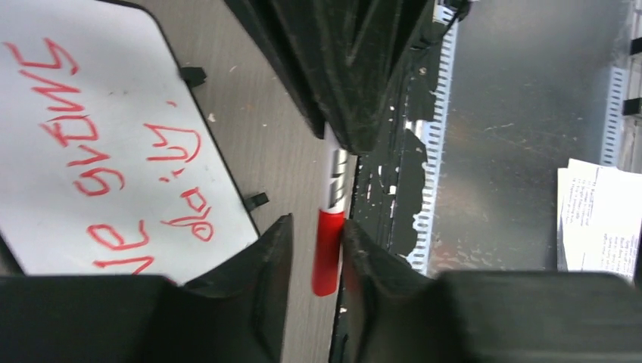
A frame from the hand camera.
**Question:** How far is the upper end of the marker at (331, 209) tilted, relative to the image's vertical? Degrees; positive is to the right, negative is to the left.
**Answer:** 5

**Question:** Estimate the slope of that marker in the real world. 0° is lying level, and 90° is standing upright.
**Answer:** 25°

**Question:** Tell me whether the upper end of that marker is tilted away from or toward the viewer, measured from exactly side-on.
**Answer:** Toward the viewer

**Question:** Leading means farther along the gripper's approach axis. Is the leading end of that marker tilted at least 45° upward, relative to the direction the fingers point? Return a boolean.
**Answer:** True

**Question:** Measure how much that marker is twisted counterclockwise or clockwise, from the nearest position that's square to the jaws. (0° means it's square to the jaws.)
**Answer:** Clockwise by 3°

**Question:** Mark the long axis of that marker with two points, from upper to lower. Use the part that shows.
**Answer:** (338, 124) and (324, 296)

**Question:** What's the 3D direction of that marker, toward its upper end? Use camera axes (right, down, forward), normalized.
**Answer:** x=0.06, y=-0.90, z=-0.43

